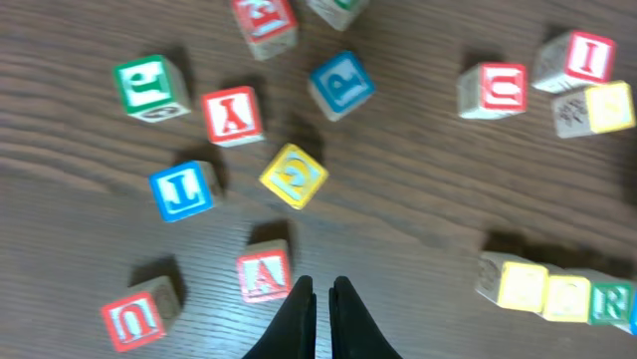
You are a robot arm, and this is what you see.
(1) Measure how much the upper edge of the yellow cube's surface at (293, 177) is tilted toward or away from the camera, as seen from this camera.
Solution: Toward by 1 degree
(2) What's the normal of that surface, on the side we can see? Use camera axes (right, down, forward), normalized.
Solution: [0.08, 0.02, -1.00]
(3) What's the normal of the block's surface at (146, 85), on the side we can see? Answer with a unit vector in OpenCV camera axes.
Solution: [0.07, 0.02, -1.00]
